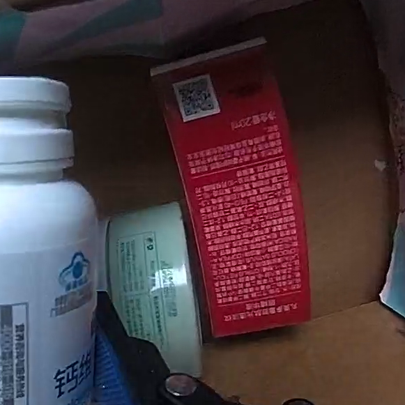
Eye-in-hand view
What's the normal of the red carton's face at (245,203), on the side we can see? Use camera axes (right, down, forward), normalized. (0.00, 0.32, -0.95)
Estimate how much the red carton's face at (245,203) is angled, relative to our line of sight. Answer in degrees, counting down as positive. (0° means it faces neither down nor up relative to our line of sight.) 19
